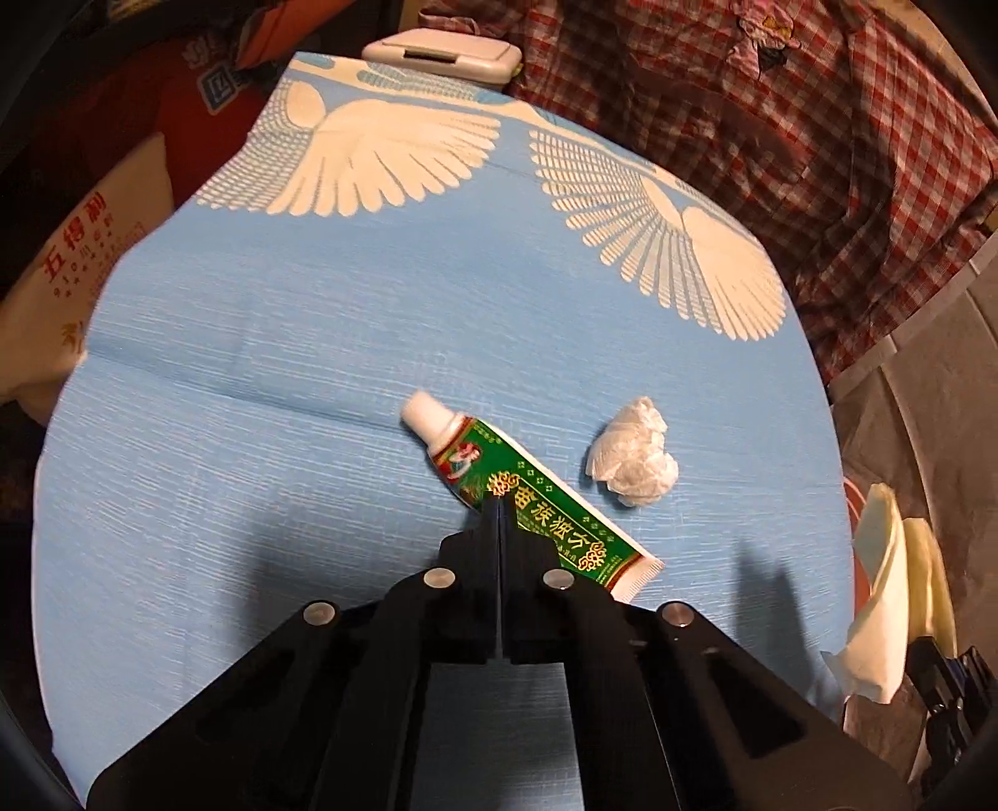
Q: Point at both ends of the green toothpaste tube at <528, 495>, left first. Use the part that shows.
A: <408, 400> and <650, 584>
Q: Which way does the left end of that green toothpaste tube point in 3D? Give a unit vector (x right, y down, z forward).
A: (-0.79, -0.60, 0.12)
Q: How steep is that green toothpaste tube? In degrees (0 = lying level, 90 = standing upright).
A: 3 degrees
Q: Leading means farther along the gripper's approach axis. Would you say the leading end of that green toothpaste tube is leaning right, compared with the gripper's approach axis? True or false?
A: false
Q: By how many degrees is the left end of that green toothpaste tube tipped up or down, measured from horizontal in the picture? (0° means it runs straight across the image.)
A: 37 degrees up
